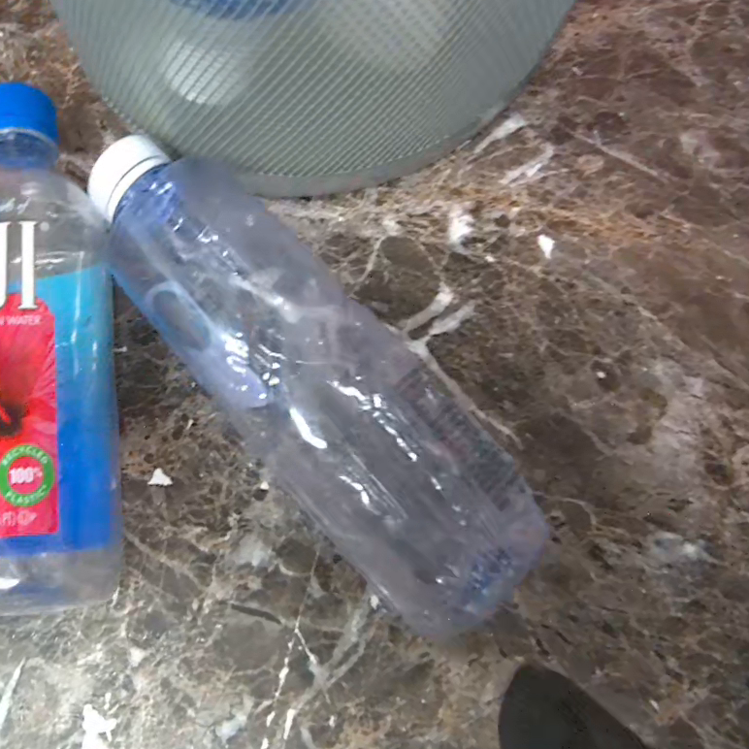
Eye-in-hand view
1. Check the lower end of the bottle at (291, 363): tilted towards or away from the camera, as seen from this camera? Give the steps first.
Ends: lower (500, 606); upper (106, 150)
Axis, upper to lower (right, down, forward): (0.68, 0.72, -0.12)
Result: Towards
